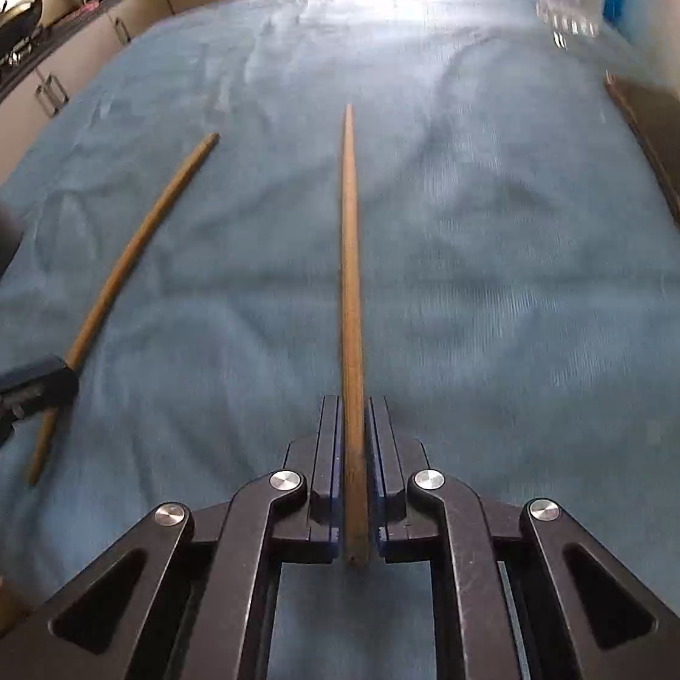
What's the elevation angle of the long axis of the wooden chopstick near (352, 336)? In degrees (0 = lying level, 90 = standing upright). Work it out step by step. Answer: Ends: lower (357, 566); upper (345, 104)
Axis, upper to lower (right, down, forward): [0.01, 0.91, -0.41]
Up: [-0.15, -0.37, -0.92]
Result: 2°
